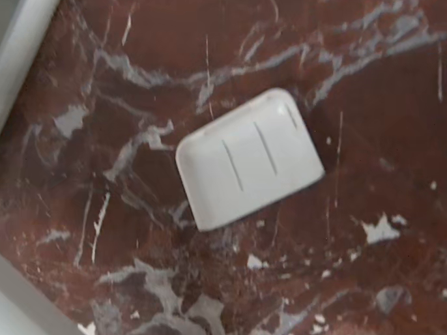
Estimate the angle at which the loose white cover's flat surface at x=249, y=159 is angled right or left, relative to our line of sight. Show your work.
Normal (right, down, forward): (-0.23, 0.05, -0.97)
Result: Left by 10 degrees.
